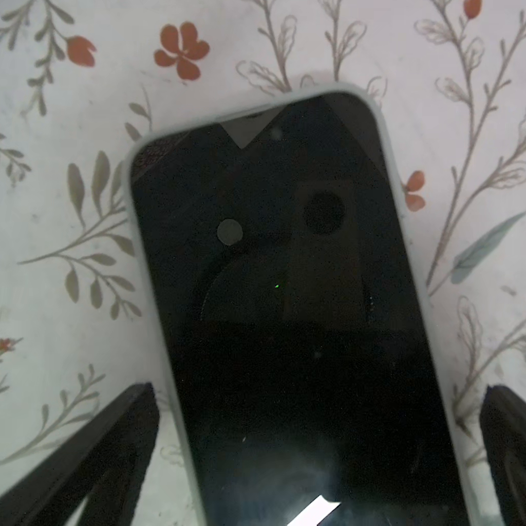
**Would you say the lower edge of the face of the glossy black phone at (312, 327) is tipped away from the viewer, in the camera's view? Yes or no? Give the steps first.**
Normal (right, down, forward): x=-0.17, y=0.12, z=-0.98
Result: yes

